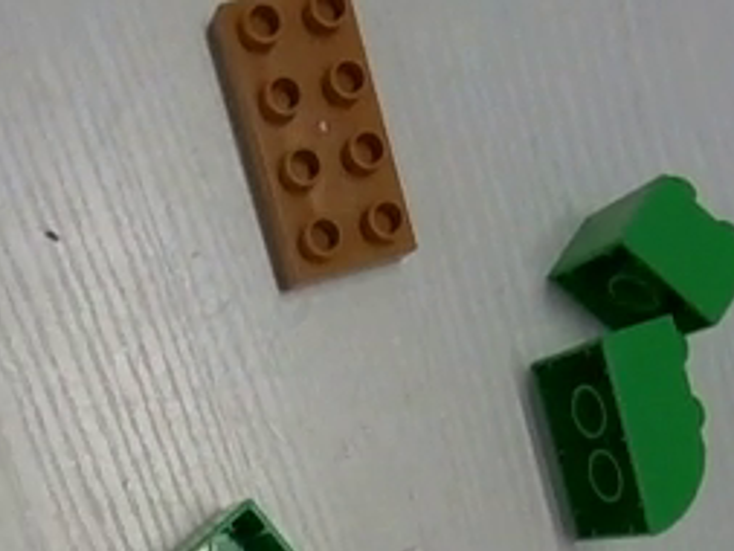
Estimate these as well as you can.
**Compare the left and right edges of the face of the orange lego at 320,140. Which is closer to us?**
The left edge.

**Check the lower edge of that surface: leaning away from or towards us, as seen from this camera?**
Towards us.

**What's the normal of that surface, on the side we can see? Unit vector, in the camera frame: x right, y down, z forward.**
x=0.34, y=-0.24, z=-0.91

